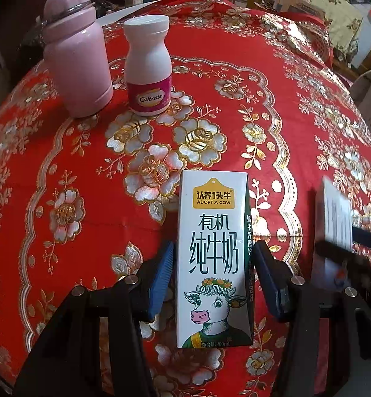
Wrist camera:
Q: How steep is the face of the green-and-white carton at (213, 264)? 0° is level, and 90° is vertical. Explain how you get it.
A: Normal (right, down, forward): [-0.02, -0.35, -0.94]
Up: [0.04, -0.37, -0.93]
Result: 4 deg
